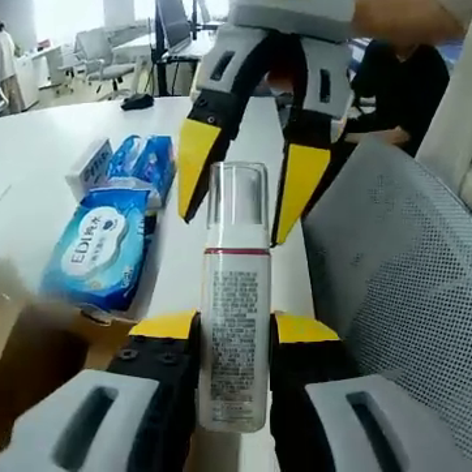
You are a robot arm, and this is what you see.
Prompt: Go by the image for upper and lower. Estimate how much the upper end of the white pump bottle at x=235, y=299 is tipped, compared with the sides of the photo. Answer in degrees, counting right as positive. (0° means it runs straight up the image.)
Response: 2

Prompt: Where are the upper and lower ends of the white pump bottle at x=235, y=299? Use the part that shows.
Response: x=239, y=161 and x=231, y=433

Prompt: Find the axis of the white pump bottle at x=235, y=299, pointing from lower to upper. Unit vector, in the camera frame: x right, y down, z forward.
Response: [0.03, -0.97, 0.26]

